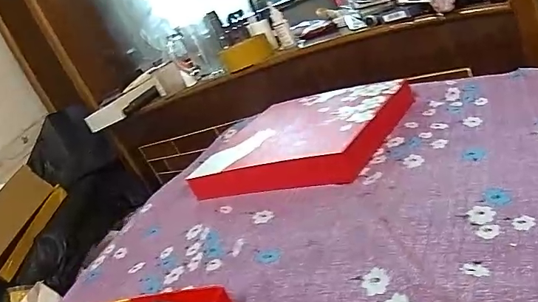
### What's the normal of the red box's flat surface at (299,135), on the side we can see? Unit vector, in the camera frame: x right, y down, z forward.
(-0.40, -0.86, -0.32)

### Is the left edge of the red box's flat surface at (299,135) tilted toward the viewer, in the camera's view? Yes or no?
no

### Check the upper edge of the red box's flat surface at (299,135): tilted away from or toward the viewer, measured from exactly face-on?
away

